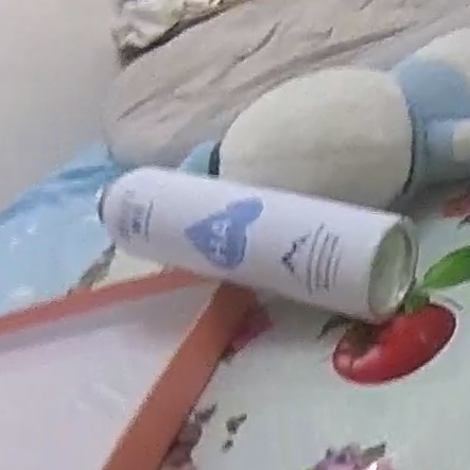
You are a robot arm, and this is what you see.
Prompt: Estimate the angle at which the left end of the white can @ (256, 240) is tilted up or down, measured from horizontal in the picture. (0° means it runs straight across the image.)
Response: up by 14°

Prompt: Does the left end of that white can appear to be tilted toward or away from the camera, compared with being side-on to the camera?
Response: away

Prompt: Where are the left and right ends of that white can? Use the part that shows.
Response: (99, 203) and (413, 281)

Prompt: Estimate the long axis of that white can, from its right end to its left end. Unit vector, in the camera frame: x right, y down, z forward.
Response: [-0.77, -0.20, 0.60]

